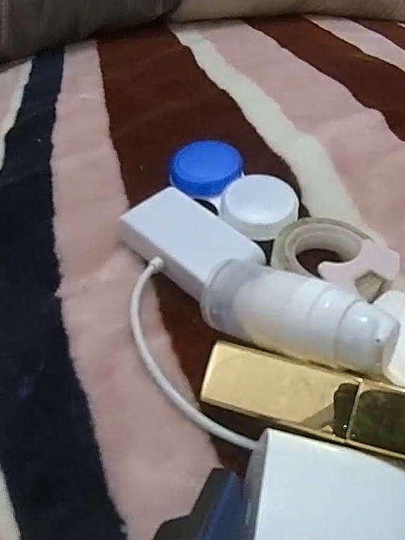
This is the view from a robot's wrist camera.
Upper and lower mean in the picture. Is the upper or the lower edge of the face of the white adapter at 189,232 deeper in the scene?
upper
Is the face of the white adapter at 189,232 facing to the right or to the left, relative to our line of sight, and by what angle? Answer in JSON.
{"direction": "left", "degrees": 2}
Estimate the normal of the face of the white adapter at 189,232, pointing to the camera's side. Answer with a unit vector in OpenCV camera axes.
[-0.01, -0.67, -0.74]
